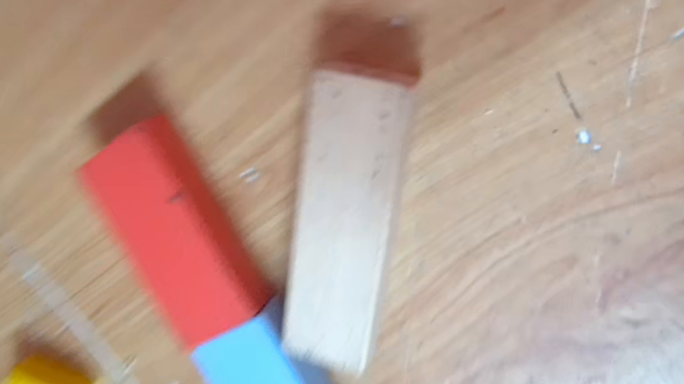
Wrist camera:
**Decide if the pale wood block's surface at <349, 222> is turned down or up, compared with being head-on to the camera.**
Down.

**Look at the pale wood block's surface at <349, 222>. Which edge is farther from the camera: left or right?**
Left.

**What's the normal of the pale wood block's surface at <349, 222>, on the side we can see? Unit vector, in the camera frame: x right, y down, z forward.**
[-0.30, 0.29, -0.91]

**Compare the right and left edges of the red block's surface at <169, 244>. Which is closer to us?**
Right.

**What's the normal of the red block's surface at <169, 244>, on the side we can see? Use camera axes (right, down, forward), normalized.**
[-0.32, 0.29, -0.91]

